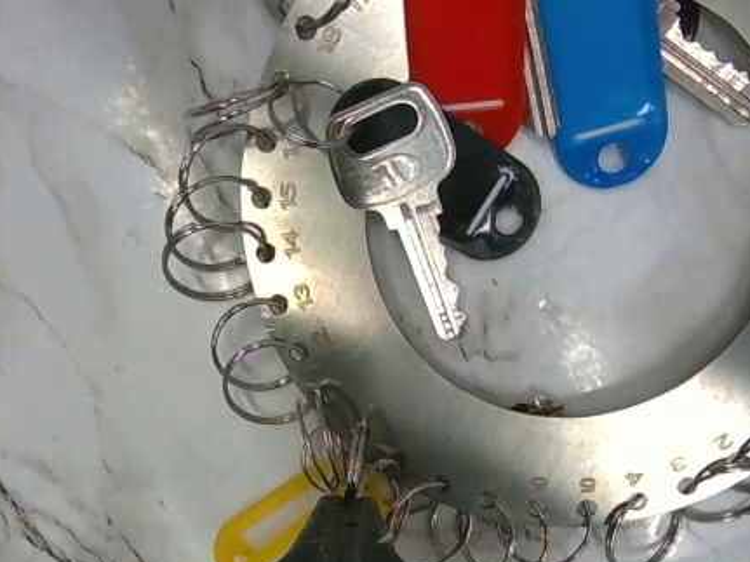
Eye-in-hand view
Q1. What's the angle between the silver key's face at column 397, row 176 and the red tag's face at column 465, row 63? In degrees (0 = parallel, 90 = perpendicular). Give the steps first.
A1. Normal (right, down, forward): (-0.01, 0.27, -0.96)
Other normal: (-0.13, 0.05, -0.99)
Result: 14 degrees

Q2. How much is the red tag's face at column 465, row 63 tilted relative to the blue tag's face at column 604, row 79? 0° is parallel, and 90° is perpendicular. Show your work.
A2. Normal (right, down, forward): (-0.13, 0.05, -0.99)
Other normal: (-0.22, 0.07, -0.97)
Result: 5 degrees

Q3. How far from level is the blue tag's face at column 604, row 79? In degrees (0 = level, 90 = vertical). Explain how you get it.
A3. Normal (right, down, forward): (-0.22, 0.07, -0.97)
Up: (-0.08, 0.10, -0.99)
Result: 8 degrees

